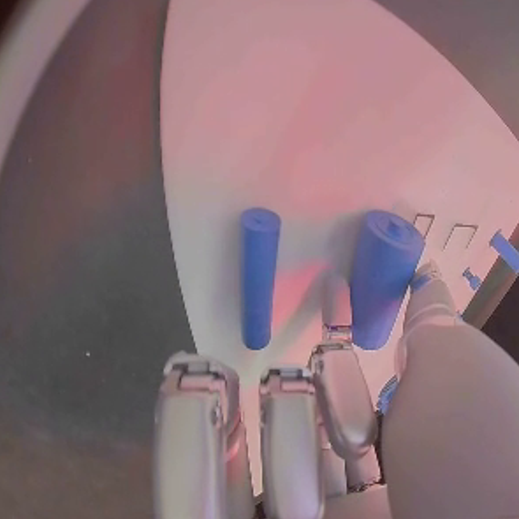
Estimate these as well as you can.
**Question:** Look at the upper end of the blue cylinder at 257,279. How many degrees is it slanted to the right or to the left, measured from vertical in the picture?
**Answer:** to the right by 3 deg

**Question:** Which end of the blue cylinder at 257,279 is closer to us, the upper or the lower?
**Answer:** the upper end

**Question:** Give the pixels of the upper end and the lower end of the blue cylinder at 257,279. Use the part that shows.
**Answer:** 262,209 and 256,349

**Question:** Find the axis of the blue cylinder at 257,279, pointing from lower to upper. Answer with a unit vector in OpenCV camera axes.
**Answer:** (0.06, -0.84, -0.54)

